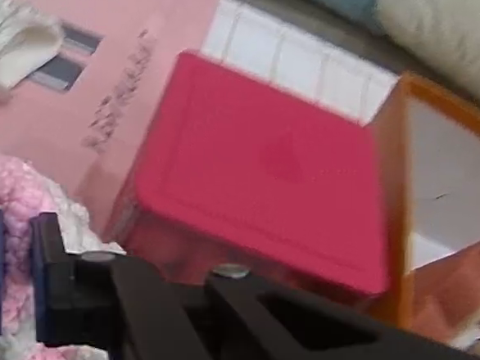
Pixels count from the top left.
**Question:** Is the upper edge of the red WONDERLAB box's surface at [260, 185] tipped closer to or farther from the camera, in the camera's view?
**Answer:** Farther from the camera

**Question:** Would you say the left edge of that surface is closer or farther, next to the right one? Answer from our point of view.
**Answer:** Closer

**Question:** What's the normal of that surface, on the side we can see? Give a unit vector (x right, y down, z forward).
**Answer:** [0.41, -0.64, -0.65]

